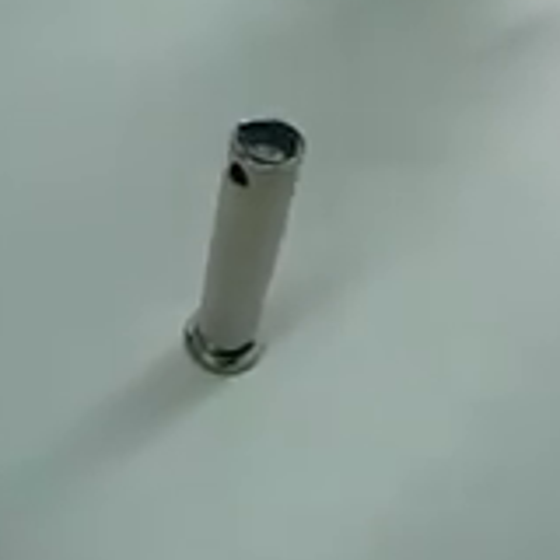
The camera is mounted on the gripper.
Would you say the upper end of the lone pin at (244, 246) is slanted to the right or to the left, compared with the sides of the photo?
right
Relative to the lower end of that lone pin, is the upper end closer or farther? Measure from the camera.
closer
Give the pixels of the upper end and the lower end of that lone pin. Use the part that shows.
(274, 119) and (215, 373)
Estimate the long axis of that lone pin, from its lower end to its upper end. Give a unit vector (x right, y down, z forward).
(0.19, -0.62, -0.76)
